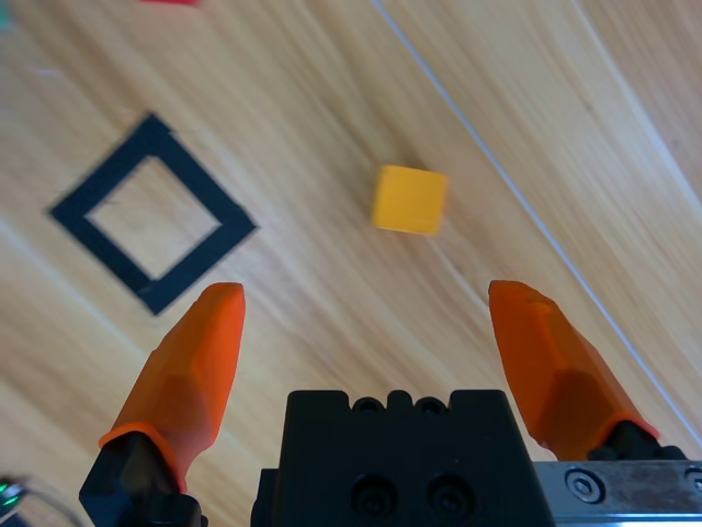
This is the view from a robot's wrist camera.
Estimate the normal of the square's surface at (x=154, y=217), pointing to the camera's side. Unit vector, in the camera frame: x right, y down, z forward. [0.05, 0.21, -0.98]
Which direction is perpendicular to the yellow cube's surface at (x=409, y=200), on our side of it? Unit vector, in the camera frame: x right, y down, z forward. [0.05, 0.19, -0.98]
